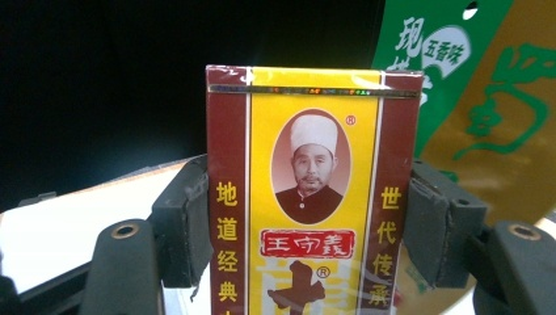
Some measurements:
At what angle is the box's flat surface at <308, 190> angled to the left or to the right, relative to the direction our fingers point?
Left by 1°.

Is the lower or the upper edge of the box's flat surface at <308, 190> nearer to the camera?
Upper.

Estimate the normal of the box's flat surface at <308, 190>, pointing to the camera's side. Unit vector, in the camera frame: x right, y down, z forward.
(0.00, 0.19, -0.98)

